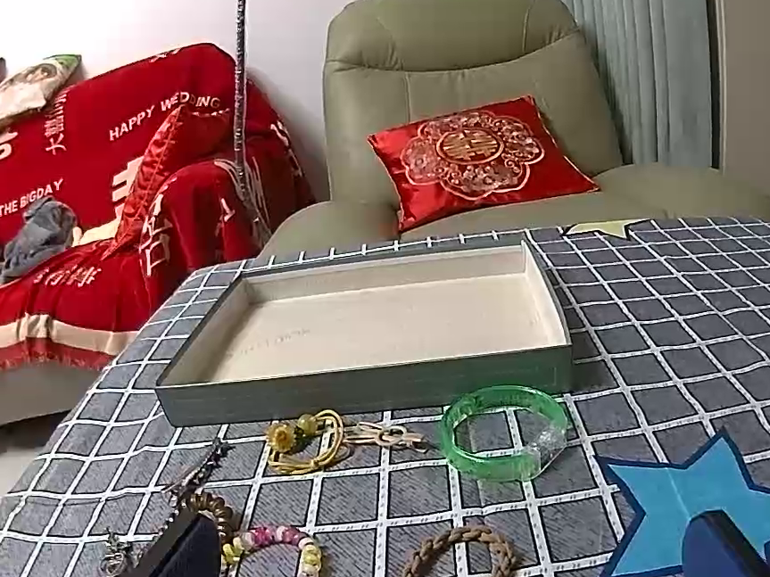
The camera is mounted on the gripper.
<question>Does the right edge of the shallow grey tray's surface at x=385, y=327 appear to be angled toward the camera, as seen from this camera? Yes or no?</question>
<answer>Yes.</answer>
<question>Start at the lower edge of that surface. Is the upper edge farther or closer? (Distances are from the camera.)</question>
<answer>Farther.</answer>
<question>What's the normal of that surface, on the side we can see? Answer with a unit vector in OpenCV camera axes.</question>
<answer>(-0.15, -0.91, -0.39)</answer>
